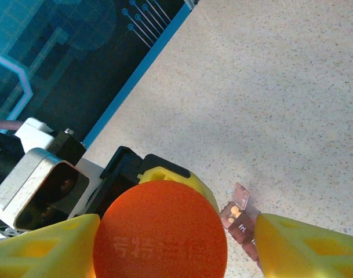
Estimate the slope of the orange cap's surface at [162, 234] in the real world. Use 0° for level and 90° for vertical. 32 degrees.
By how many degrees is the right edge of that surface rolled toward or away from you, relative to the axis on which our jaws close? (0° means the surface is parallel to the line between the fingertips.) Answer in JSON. {"direction": "toward", "degrees": 3}
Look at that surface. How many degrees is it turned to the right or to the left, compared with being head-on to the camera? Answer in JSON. {"direction": "left", "degrees": 7}
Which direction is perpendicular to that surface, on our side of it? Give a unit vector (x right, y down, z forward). x=-0.06, y=-0.41, z=-0.91
